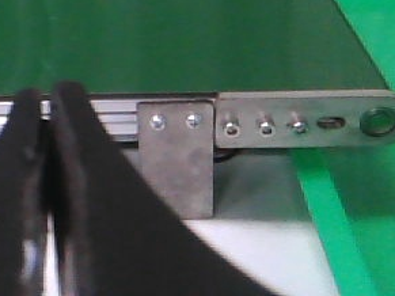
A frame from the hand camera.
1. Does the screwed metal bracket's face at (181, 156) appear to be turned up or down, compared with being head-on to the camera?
down
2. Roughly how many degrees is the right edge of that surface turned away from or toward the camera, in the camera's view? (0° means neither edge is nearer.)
away by 7 degrees
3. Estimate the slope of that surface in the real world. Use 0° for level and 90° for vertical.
88 degrees
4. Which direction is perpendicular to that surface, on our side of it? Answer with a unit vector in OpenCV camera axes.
x=0.11, y=0.67, z=-0.73
